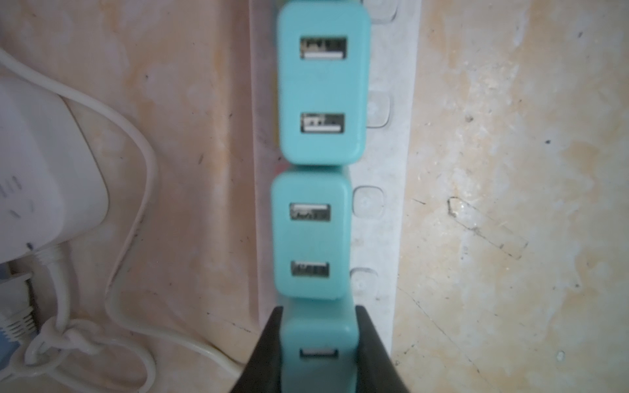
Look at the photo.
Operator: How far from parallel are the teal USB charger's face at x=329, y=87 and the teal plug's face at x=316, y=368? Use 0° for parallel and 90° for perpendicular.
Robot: 3 deg
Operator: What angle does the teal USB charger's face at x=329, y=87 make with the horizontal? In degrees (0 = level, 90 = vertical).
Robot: 4 deg
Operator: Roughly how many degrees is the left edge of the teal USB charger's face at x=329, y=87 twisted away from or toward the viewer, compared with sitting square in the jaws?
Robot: Away by 2 deg
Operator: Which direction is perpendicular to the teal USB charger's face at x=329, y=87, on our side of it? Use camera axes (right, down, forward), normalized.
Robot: x=-0.04, y=0.19, z=-0.98
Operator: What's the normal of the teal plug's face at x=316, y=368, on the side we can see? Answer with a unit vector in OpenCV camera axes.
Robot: x=0.01, y=0.17, z=-0.98
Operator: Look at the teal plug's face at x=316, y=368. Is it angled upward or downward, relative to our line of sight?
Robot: Down
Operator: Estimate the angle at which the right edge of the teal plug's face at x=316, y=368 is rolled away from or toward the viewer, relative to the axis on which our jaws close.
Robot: Away by 1 deg
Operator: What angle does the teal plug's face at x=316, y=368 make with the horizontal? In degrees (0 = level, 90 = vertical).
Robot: 7 deg
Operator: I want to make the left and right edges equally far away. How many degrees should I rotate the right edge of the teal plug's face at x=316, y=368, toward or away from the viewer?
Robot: Turn it toward the viewer by 2 deg
